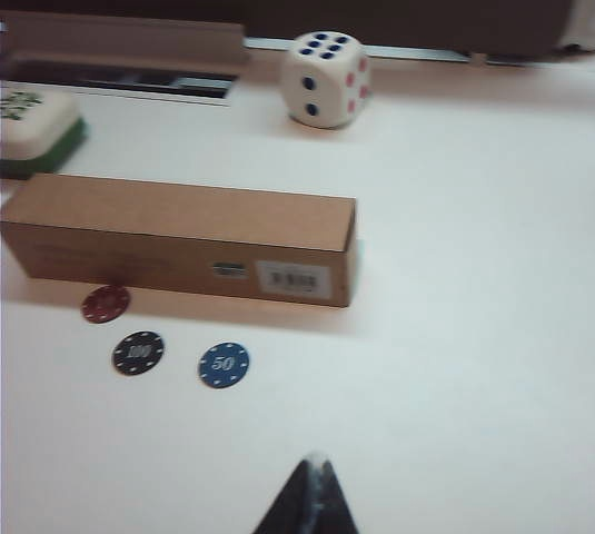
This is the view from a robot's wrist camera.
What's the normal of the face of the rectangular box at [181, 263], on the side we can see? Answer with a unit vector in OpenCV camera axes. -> [-0.22, 0.71, -0.67]
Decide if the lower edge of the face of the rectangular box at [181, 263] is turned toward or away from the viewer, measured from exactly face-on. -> away
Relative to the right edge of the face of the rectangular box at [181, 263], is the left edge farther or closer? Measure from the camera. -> farther
